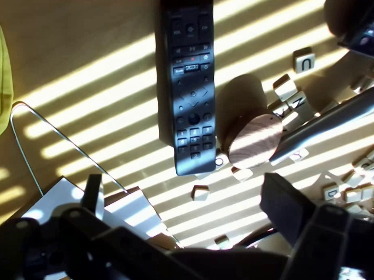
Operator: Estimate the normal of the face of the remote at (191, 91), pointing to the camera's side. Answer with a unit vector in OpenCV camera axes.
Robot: (0.23, 0.41, -0.88)
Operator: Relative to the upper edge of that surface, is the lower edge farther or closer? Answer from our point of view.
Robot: Farther
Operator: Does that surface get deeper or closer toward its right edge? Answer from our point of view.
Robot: Deeper
